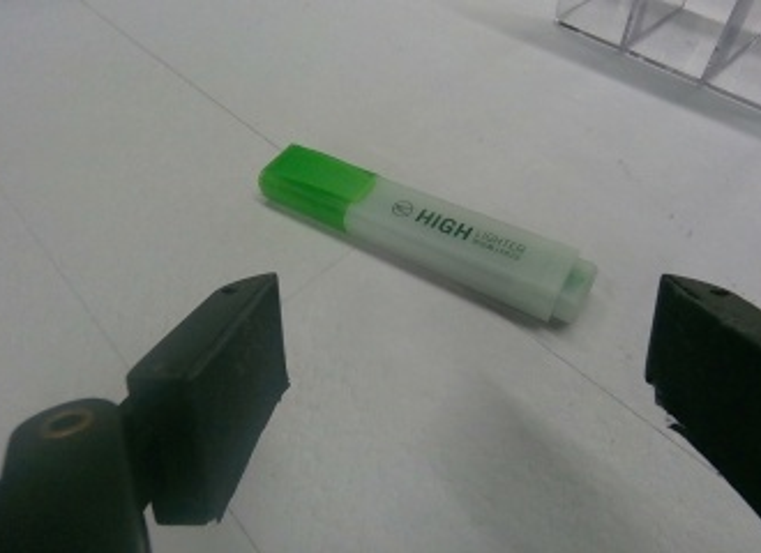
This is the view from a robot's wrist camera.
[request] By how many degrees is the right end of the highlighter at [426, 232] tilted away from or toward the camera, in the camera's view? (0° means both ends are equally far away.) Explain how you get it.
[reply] Ends: right [584, 299]; left [264, 164]
Axis, left to right (right, down, forward): x=0.84, y=0.40, z=-0.37
Result: 22° toward the camera
